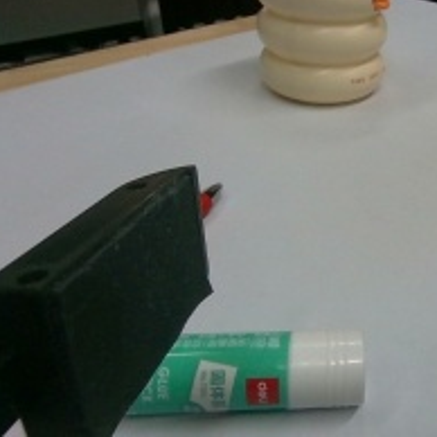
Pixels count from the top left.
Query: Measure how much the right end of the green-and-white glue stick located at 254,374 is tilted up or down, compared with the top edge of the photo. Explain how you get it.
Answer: Ends: right 364,367; left 131,381
Result: 3 deg up.
